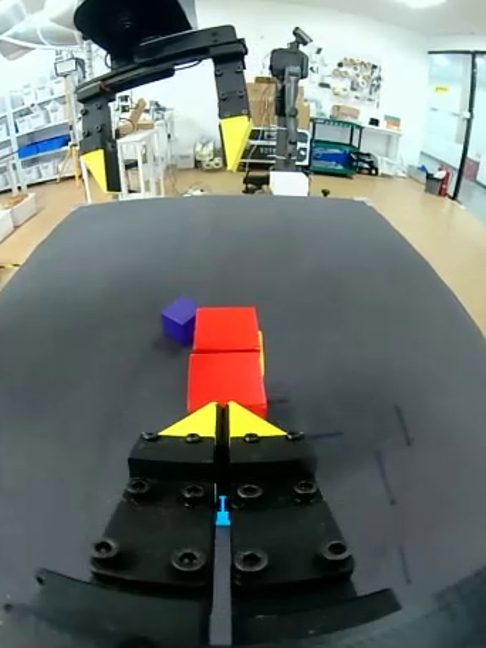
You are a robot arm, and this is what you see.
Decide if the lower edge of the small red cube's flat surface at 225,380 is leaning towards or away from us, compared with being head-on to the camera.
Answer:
Towards.
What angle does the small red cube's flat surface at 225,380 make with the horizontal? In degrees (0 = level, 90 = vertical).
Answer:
1°.
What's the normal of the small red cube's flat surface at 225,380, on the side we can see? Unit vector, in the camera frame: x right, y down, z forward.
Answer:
(0.01, -0.74, -0.68)
